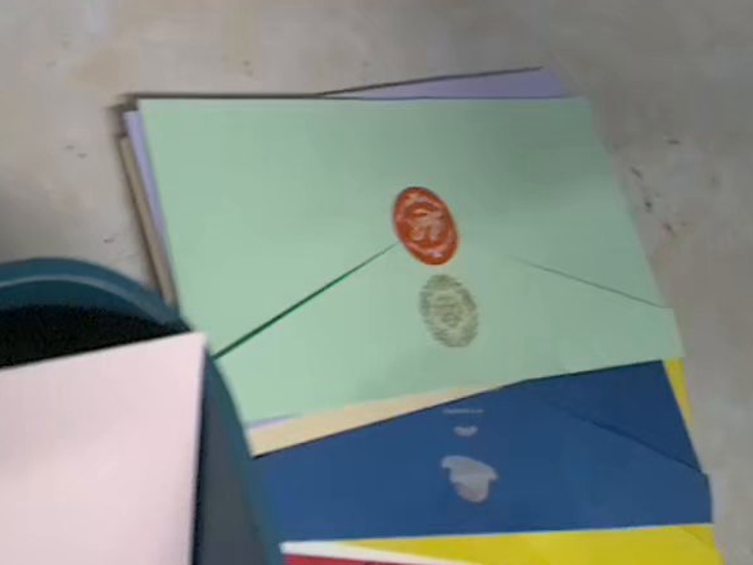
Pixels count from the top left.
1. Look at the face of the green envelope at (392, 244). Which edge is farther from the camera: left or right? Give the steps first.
Normal (right, down, forward): x=0.59, y=-0.30, z=-0.75
Result: the right edge
